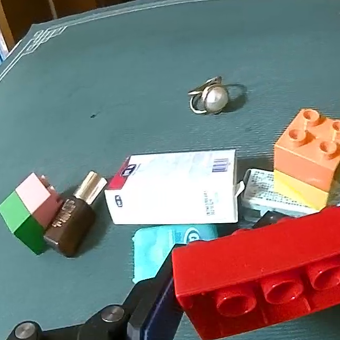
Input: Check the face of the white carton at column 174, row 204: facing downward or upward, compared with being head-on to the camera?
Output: down
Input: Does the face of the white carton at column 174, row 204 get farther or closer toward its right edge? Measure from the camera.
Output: closer
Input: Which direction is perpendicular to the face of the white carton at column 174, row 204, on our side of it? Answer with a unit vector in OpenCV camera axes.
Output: [-0.22, 0.42, -0.88]
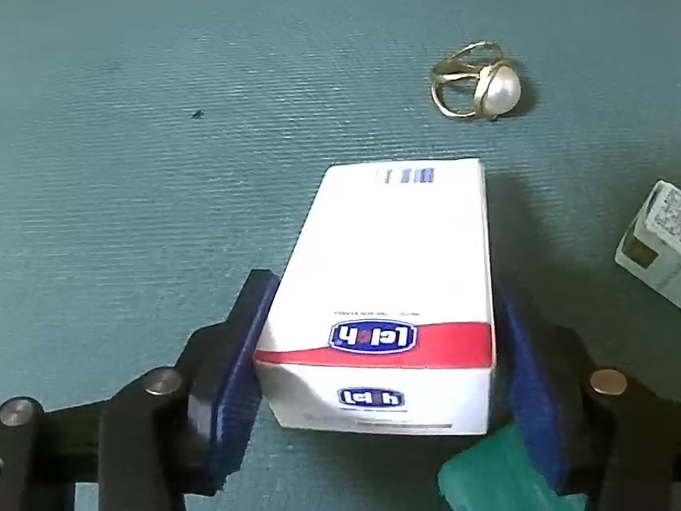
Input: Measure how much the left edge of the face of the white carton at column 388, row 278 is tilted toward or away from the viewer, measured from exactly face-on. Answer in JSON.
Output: {"direction": "away", "degrees": 8}
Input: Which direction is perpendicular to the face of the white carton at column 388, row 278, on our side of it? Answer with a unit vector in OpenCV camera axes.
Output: [-0.14, -0.76, -0.63]
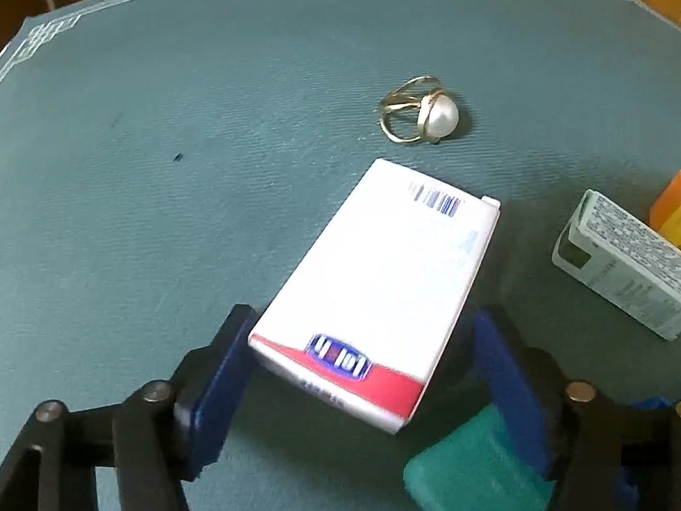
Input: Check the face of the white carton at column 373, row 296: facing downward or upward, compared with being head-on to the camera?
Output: up
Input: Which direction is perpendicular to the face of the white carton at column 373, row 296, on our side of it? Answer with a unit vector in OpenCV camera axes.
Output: [-0.01, -0.50, -0.86]
